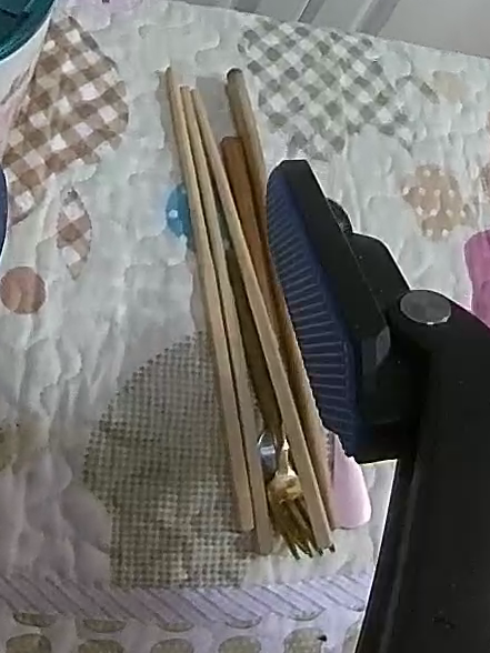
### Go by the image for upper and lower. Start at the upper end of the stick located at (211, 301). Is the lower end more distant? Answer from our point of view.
No

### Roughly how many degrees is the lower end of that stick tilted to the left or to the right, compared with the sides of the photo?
To the right by 10 degrees

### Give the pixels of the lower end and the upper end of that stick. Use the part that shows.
(249, 531) and (170, 68)

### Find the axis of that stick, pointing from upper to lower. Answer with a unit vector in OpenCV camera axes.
x=0.19, y=0.94, z=-0.29

